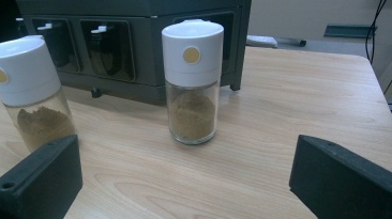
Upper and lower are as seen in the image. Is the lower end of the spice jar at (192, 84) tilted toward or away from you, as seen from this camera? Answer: Away
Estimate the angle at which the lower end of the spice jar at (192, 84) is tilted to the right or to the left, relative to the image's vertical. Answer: 0 deg
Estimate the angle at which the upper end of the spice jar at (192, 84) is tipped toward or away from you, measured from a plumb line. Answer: Toward by 1 deg
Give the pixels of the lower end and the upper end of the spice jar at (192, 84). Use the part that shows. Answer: (192, 143) and (192, 20)
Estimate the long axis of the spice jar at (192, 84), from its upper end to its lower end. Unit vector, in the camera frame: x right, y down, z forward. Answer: x=-0.01, y=0.84, z=0.54
